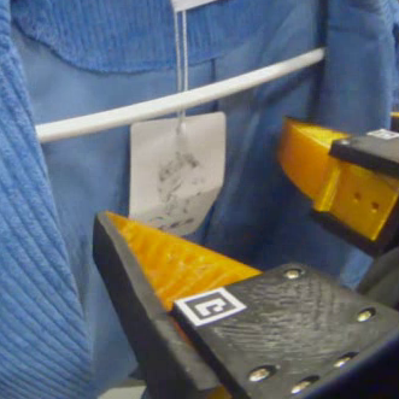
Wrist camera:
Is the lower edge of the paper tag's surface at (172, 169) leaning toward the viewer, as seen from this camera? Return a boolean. False
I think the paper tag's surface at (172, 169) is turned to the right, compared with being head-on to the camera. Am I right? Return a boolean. True
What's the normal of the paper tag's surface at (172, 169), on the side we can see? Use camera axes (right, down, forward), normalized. x=0.54, y=0.41, z=-0.73
